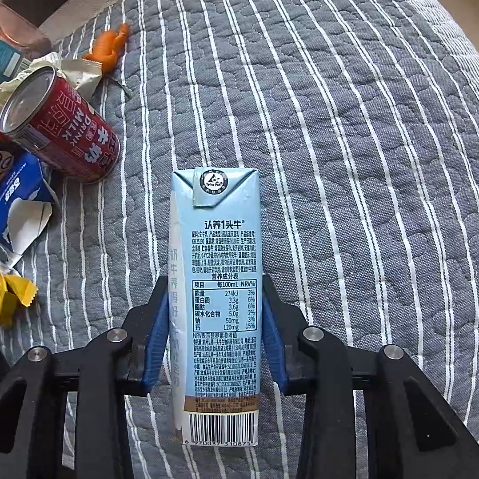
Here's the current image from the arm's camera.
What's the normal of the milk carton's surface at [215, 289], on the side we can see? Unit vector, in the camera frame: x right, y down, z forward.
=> (0.07, -0.11, -0.99)
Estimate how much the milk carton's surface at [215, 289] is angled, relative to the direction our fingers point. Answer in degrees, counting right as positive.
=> -1
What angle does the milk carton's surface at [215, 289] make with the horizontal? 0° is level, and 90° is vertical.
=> 17°
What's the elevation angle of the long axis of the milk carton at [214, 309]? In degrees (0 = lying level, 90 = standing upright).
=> 0°
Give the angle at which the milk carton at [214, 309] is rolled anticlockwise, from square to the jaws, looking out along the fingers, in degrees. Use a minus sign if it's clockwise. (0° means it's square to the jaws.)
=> 1
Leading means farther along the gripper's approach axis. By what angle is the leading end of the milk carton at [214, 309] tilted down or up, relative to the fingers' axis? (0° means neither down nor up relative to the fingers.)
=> 63° up
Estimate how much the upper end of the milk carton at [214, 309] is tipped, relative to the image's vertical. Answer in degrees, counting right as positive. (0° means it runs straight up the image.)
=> 0
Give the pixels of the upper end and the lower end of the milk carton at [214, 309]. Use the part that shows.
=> [213, 167] and [215, 447]
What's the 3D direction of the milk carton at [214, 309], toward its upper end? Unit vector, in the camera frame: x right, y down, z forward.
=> (-0.02, -0.99, 0.11)
